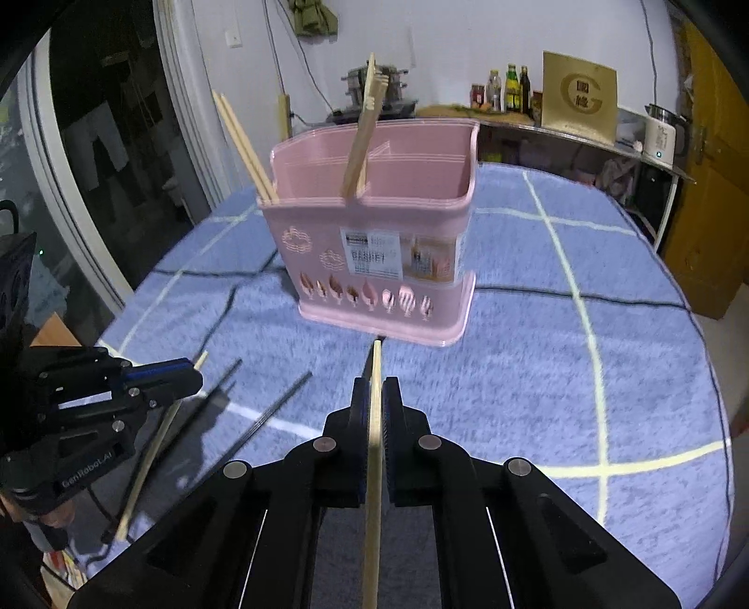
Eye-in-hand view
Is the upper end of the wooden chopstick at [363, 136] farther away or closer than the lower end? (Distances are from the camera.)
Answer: closer
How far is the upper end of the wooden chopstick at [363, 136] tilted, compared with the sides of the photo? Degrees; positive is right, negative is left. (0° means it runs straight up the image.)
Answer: 17
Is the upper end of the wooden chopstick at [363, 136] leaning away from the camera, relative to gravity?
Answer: no
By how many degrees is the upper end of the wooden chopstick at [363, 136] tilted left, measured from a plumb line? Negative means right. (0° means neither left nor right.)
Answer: -24
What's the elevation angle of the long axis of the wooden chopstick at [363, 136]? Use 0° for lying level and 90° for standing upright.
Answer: 62 degrees
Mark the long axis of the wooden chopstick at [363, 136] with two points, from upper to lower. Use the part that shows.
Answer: [382, 77] and [345, 198]
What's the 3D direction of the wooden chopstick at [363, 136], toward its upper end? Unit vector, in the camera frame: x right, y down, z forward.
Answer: [0.27, -0.51, -0.81]
